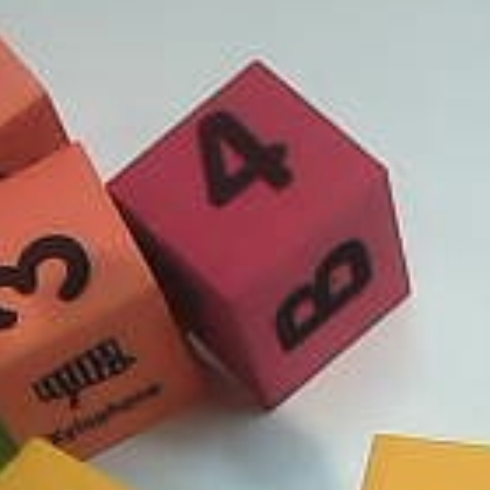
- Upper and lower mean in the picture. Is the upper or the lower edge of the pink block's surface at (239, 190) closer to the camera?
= lower
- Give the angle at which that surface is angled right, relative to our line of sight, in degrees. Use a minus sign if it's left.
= -16
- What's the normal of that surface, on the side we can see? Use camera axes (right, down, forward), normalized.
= (-0.22, -0.58, -0.79)
